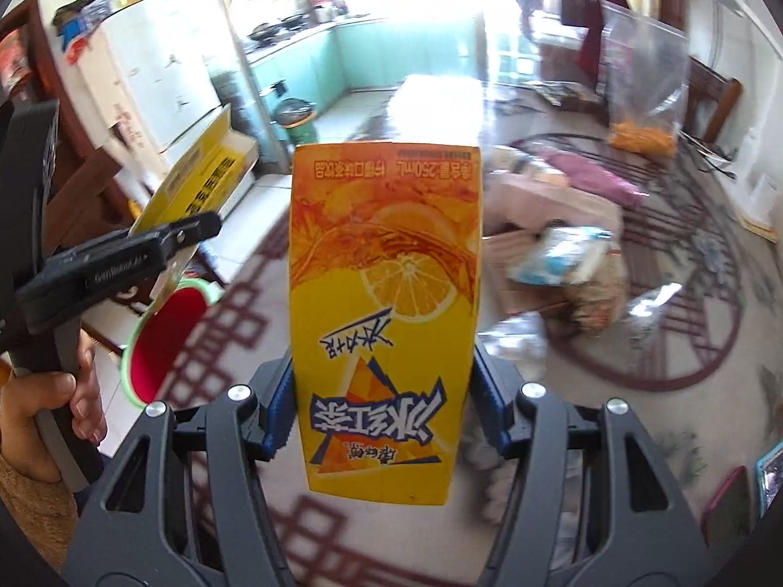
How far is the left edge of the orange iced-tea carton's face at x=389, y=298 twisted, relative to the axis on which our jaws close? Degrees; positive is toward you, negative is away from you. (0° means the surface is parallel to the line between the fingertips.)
-7

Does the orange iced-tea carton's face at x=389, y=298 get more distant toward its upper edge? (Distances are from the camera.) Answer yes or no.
No.

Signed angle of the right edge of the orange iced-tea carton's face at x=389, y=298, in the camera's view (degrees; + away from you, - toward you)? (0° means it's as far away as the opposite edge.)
-7

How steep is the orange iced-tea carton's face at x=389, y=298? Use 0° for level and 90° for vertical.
42 deg.

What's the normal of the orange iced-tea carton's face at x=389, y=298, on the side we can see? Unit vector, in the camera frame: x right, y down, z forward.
x=-0.10, y=0.17, z=-0.98

